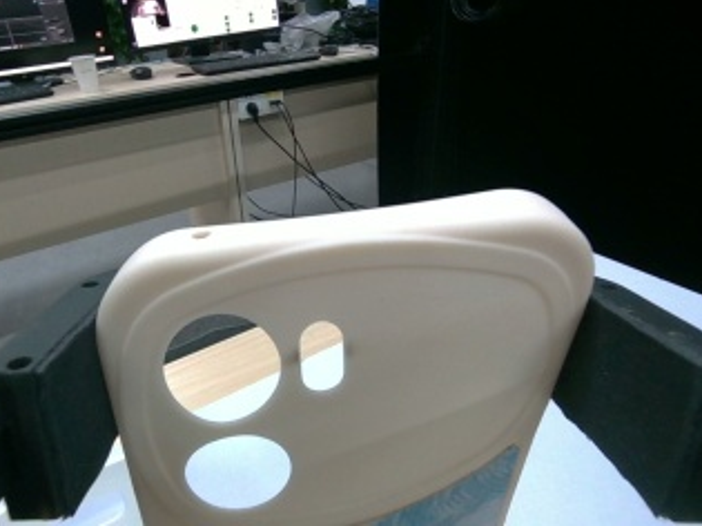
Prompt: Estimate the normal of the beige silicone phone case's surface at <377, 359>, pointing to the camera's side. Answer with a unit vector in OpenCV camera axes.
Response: (0.22, 0.38, -0.90)

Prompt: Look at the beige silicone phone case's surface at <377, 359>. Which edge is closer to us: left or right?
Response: Left.

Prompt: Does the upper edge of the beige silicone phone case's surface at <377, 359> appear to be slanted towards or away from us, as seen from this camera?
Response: Towards.

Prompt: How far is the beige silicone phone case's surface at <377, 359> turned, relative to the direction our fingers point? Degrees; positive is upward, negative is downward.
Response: -5

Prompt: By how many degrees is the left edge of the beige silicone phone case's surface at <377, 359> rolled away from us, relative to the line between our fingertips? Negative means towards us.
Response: -7

